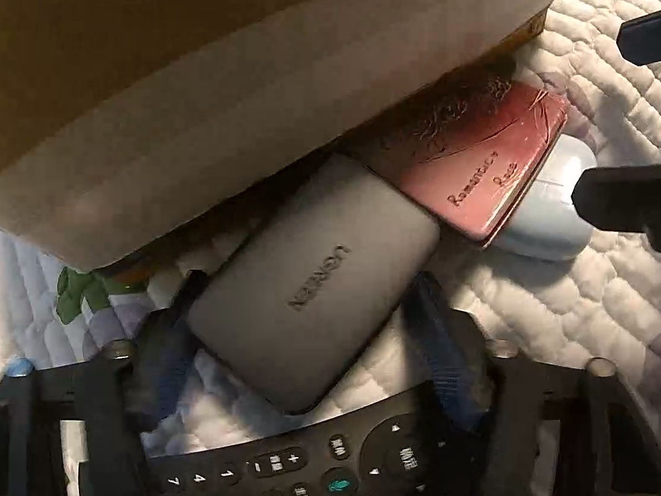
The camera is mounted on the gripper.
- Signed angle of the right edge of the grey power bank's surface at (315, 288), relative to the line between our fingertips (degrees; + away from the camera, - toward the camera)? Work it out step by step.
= Normal (right, down, forward): [0.04, -0.21, -0.98]
Line between the fingertips: [1.00, 0.00, 0.07]
Result: -2
